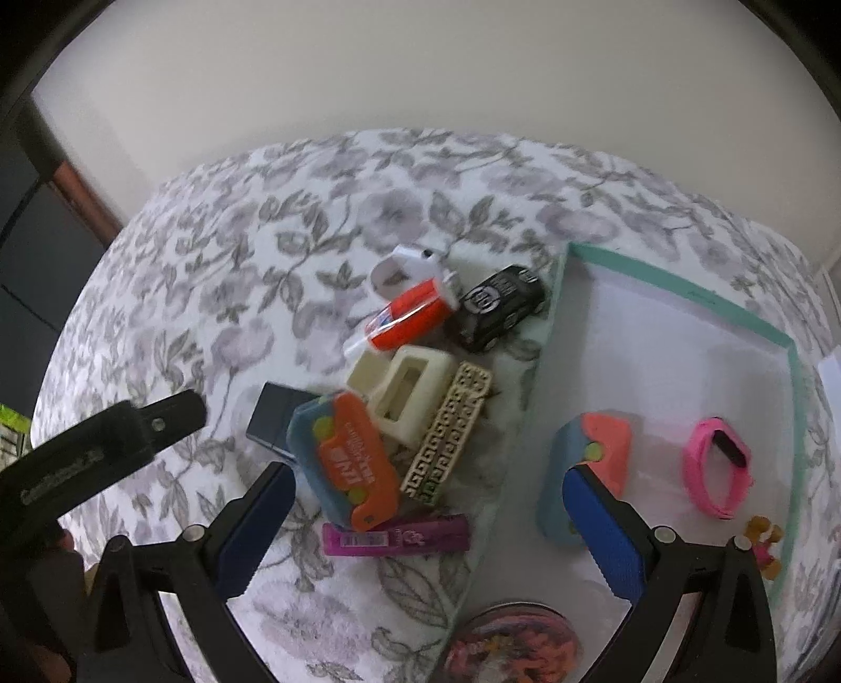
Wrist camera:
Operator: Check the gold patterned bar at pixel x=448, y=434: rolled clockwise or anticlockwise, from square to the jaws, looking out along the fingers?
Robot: clockwise
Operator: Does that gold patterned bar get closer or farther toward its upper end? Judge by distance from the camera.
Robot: farther
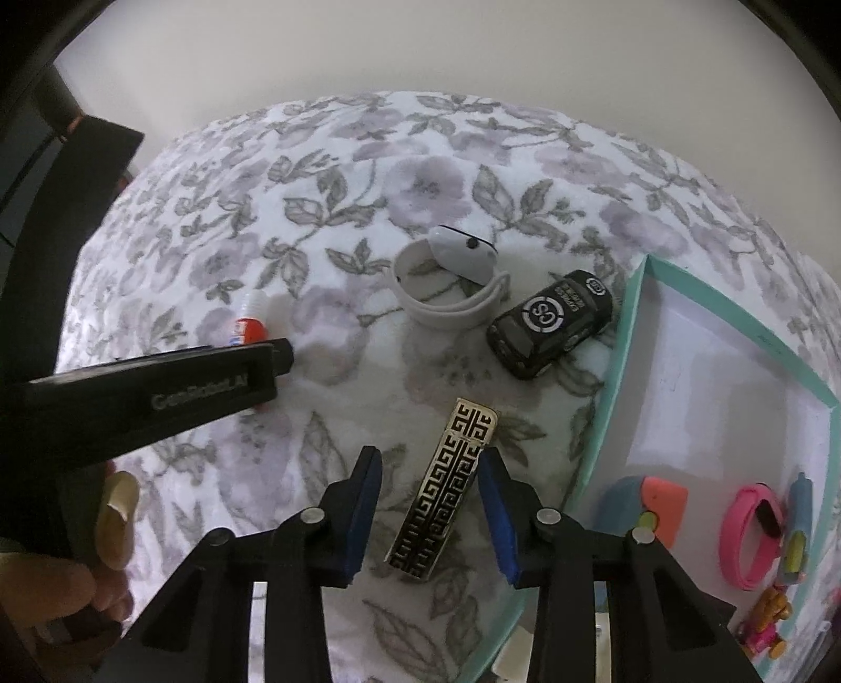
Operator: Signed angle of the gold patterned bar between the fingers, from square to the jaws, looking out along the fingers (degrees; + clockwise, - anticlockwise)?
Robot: 25
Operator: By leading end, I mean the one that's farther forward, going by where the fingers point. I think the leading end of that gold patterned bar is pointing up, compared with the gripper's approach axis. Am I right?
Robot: yep
